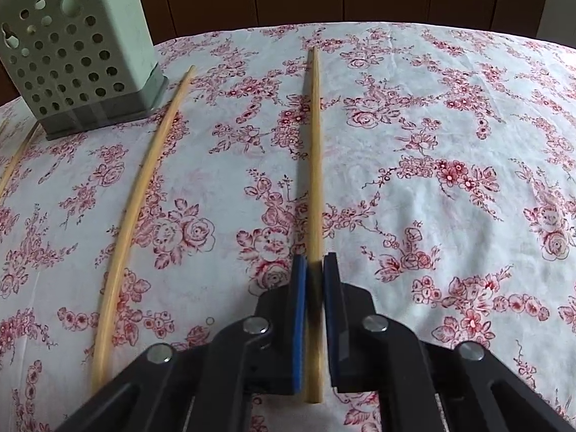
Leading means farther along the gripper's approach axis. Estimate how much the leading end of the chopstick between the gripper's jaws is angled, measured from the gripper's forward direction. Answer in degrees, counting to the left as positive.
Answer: 0
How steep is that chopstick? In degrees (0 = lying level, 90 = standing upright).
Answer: 1°
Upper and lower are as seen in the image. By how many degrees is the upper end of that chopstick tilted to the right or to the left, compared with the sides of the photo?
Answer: 0°
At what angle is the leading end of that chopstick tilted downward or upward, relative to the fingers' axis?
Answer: 35° up
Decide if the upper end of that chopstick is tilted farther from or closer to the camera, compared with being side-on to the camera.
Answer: farther
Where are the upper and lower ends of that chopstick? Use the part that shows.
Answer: <315, 47> and <314, 403>
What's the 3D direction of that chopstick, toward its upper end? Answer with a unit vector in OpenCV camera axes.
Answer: x=0.06, y=-0.82, z=0.57
